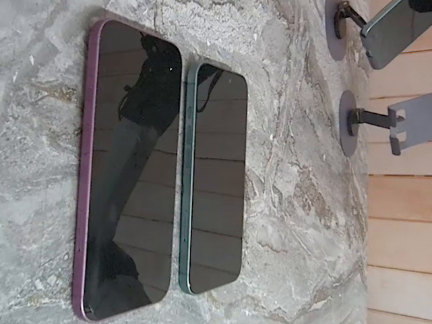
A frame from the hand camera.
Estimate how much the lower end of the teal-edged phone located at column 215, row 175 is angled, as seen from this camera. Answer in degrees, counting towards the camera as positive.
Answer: -1
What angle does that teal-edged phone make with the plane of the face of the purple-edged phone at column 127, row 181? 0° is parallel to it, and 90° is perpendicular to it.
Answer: 0 degrees
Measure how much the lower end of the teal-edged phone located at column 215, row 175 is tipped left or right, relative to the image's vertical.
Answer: 2 degrees left
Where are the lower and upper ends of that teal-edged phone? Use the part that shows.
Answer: column 211, row 294 and column 219, row 62
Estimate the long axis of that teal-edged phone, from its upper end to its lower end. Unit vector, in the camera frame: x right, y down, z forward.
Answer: [-0.04, 1.00, 0.00]
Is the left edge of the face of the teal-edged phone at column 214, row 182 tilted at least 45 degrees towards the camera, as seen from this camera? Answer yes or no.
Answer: yes
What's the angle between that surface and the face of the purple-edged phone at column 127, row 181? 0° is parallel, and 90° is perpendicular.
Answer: 1 degree
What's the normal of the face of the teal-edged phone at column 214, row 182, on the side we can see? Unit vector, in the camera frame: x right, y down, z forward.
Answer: [0.84, 0.03, -0.54]
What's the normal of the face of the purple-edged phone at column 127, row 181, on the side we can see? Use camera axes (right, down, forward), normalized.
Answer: [0.84, 0.03, -0.54]
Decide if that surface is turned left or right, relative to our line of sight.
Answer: right
